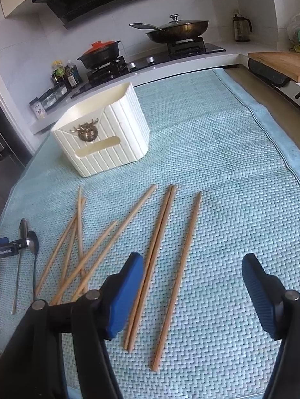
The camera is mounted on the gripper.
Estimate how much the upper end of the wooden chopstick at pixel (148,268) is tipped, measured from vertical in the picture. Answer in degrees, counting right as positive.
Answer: 15
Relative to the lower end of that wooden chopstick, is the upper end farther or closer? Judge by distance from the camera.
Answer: Farther
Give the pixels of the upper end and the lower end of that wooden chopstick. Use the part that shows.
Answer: (173,185) and (127,351)
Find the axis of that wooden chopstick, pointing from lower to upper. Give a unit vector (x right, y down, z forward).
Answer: [0.29, -0.78, 0.55]
